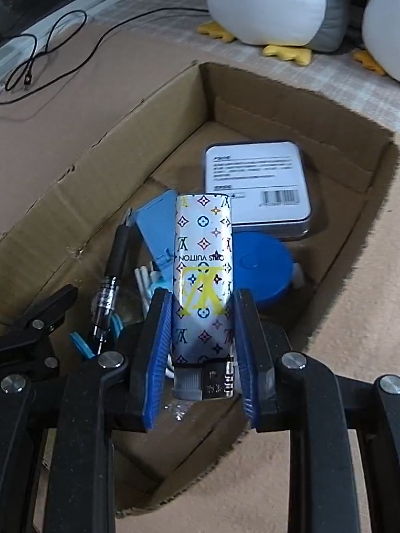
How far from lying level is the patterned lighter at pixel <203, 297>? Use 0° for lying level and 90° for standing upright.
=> 10°
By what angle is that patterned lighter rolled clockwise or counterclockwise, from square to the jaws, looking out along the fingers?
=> counterclockwise by 1°
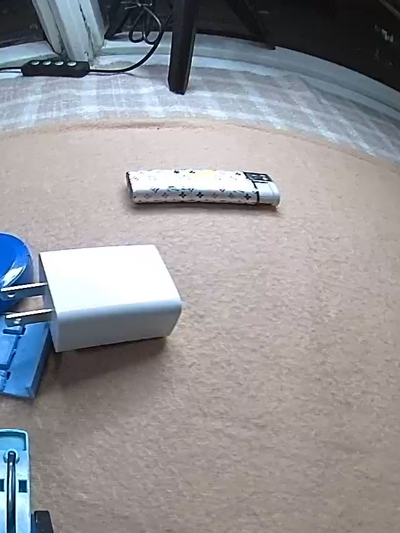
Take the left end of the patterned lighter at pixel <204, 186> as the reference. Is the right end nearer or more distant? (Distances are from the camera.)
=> more distant
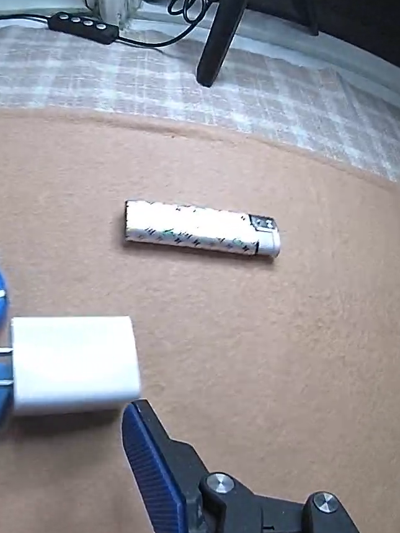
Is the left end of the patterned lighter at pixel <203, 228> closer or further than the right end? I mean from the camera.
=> closer
